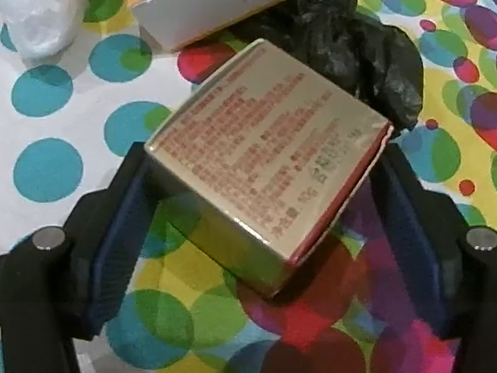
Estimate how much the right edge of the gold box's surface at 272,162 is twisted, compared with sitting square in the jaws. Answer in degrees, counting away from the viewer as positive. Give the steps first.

Normal (right, down, forward): x=0.02, y=-0.36, z=-0.93
Line between the fingertips: x=1.00, y=0.01, z=-0.03
Result: 3

